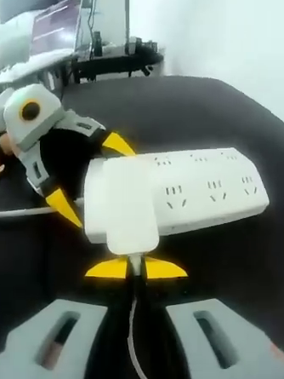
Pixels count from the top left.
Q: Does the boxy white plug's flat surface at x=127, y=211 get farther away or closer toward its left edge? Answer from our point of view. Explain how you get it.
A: Normal (right, down, forward): x=-0.10, y=-0.41, z=-0.91
Result: farther away
